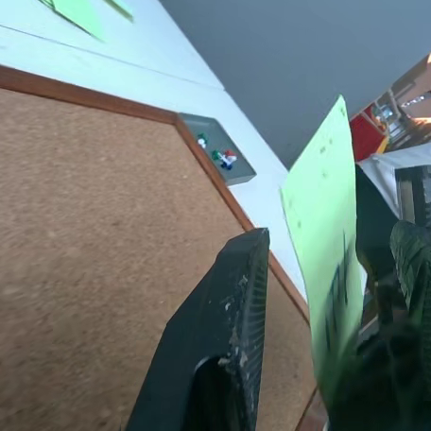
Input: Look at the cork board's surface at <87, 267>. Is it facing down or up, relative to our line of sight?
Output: up
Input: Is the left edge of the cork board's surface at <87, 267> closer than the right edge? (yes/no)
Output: yes
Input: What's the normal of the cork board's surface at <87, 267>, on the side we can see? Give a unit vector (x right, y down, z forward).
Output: x=0.67, y=-0.58, z=-0.46
